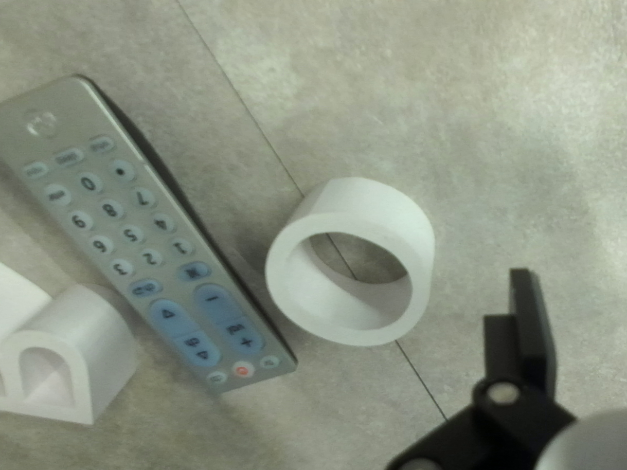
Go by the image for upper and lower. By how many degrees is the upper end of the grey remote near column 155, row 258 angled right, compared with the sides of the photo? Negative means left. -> -40
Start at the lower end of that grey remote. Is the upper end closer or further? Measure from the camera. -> Closer
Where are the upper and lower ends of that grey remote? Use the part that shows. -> column 20, row 95 and column 265, row 390
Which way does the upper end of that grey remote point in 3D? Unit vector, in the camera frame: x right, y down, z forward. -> x=-0.47, y=-0.81, z=-0.35
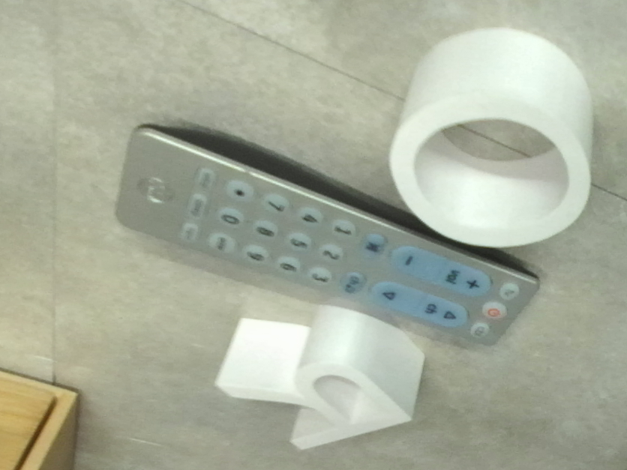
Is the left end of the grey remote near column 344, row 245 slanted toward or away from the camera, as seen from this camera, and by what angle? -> 7° toward the camera
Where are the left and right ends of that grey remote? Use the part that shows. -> column 123, row 160 and column 527, row 315
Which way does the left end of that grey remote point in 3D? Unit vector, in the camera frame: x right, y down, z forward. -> x=-0.93, y=-0.35, z=-0.08
